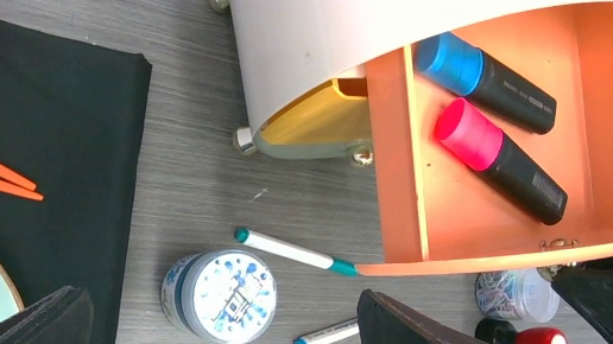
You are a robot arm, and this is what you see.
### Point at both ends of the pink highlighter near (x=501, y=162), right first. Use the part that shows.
(x=564, y=216) and (x=443, y=111)

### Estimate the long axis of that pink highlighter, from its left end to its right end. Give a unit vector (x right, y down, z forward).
(0.75, 0.49, 0.45)

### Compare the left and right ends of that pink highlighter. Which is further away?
right

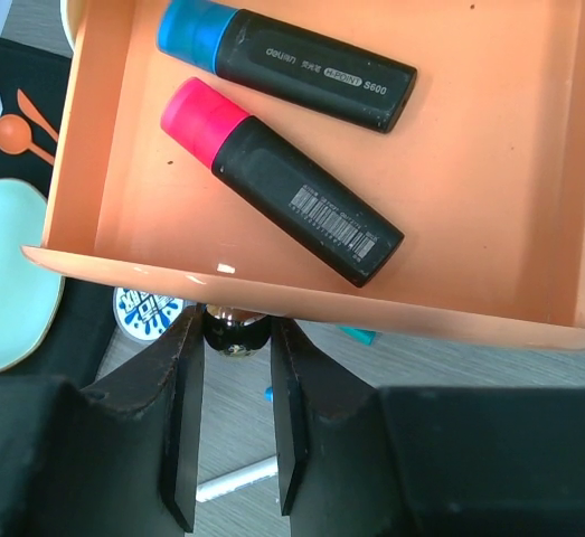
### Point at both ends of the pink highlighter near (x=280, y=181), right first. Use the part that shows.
(x=382, y=264) and (x=173, y=96)

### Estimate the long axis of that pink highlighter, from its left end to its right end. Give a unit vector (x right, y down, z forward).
(0.74, 0.65, -0.19)

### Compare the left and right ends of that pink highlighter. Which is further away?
left

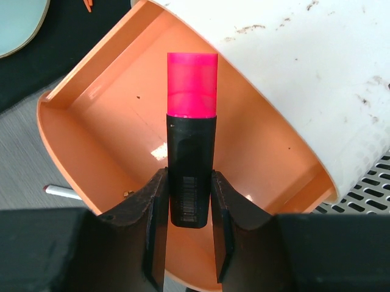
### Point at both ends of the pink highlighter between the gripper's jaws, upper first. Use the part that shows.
(x=195, y=52) and (x=185, y=227)

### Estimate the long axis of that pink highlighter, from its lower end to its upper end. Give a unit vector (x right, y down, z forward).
(0.06, -0.92, -0.38)

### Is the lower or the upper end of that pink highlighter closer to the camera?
upper

